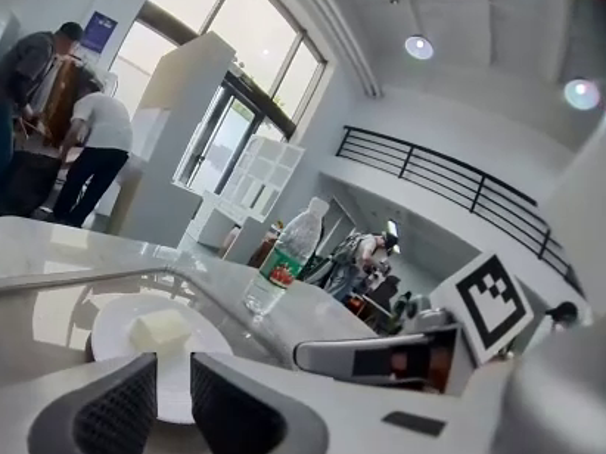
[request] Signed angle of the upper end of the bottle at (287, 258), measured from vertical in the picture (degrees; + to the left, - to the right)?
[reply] -33
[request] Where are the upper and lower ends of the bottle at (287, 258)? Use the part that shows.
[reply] (322, 200) and (250, 312)
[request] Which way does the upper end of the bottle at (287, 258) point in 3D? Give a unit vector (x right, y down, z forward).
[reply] [0.50, -0.85, 0.14]
